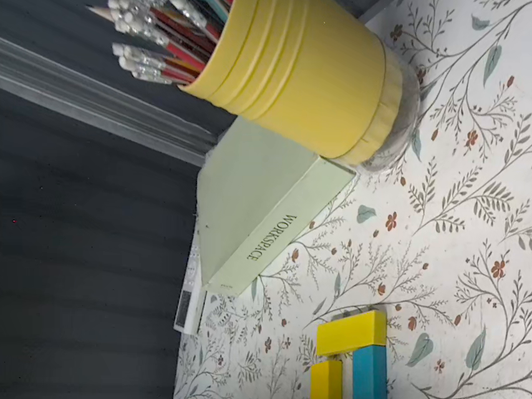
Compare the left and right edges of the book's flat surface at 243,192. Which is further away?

the left edge

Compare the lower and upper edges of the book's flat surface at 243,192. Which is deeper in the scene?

the upper edge

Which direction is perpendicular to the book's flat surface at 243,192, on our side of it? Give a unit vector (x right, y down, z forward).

(-0.89, -0.27, -0.38)

